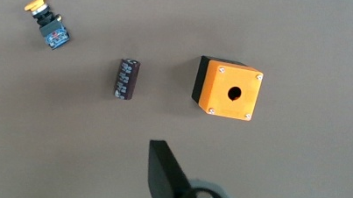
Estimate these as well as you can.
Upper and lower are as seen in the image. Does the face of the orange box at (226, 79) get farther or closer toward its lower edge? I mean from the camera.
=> Farther
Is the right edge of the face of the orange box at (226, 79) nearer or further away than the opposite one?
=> Further away
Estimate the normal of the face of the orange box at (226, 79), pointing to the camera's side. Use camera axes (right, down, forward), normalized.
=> (0.28, 0.34, -0.90)
